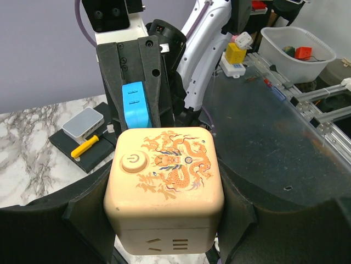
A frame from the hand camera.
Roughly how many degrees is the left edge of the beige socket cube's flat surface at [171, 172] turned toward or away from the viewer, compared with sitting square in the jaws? 0°
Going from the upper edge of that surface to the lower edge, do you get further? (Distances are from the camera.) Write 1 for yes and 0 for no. 0
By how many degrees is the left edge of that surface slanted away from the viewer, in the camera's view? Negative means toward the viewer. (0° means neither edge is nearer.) 2
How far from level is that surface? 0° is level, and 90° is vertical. 9°
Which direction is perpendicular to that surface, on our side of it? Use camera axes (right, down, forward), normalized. [-0.01, -0.72, -0.69]
